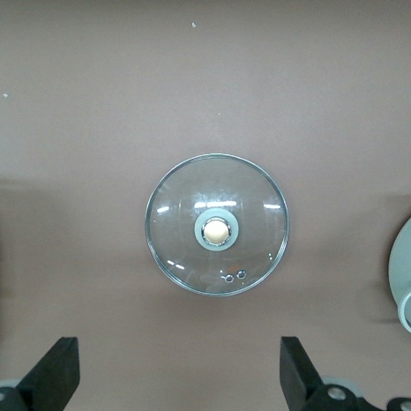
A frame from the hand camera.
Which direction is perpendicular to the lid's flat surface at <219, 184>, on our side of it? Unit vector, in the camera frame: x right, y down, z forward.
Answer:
x=-0.04, y=0.08, z=-1.00
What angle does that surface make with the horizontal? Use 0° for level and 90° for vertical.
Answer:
0°
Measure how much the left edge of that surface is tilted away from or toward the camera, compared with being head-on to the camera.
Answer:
0°
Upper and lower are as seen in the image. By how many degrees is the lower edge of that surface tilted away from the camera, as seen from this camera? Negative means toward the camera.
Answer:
1
